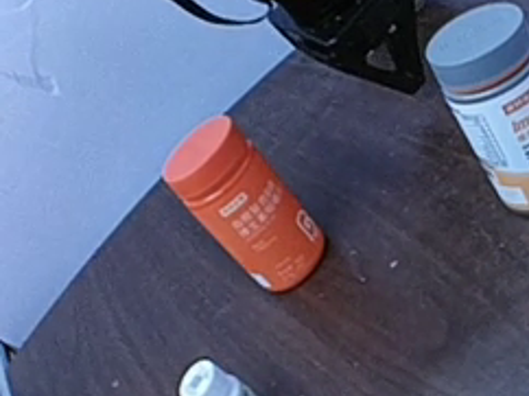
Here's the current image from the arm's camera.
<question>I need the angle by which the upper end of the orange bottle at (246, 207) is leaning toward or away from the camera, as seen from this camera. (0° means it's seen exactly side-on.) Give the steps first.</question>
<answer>Ends: upper (189, 135); lower (306, 277)
Axis, lower to upper (right, down, forward): x=-0.58, y=-0.69, z=-0.43
Result: 26° toward</answer>
